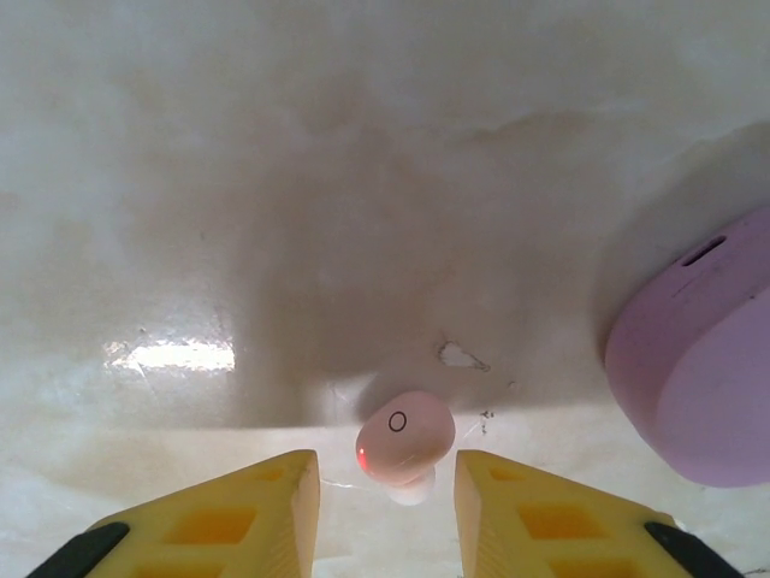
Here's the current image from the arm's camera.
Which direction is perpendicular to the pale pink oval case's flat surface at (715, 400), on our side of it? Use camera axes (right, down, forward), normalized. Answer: (0.01, 0.37, -0.93)
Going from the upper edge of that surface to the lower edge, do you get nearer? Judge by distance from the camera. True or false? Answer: false
